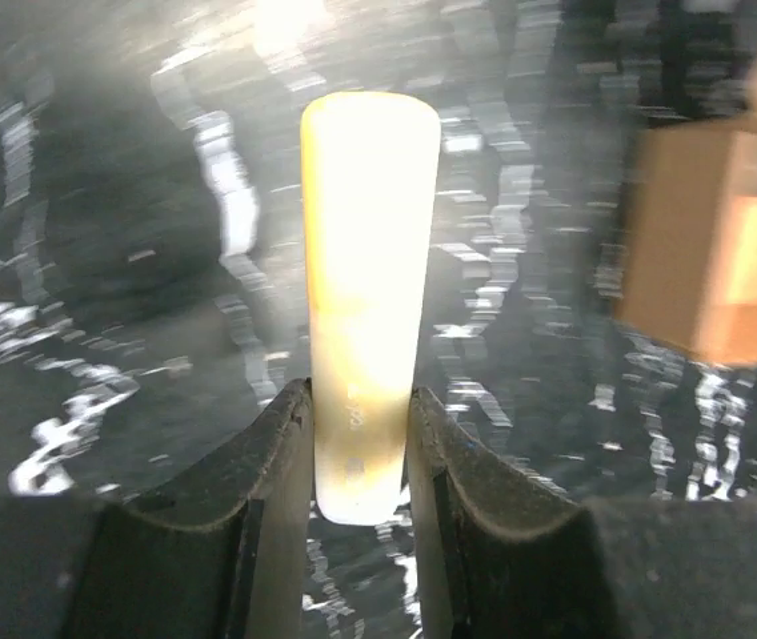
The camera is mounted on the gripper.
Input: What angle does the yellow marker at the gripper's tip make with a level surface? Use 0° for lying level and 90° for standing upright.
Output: 13°.
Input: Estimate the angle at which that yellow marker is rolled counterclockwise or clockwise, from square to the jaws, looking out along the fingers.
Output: CW by 2°.
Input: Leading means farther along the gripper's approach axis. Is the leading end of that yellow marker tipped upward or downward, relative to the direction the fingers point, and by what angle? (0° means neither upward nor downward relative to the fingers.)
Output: Up by 73°.
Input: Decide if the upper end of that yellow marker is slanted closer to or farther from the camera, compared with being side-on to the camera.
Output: Closer.
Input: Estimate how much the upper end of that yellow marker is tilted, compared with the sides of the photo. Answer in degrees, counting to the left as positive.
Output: -2
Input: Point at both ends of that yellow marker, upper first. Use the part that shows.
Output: [372, 92] and [355, 524]
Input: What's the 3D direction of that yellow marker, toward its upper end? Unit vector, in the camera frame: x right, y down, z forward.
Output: (0.05, -0.84, -0.54)
